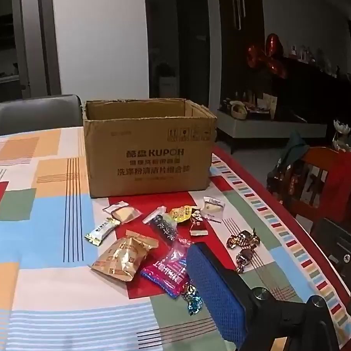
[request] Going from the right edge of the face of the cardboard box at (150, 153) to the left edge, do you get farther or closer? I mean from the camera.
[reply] closer
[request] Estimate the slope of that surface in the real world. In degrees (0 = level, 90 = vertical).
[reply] 88 deg
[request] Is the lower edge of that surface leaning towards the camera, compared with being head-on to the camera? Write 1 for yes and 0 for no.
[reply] 0
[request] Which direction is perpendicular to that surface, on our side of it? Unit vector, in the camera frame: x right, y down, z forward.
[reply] [0.30, 0.52, -0.80]
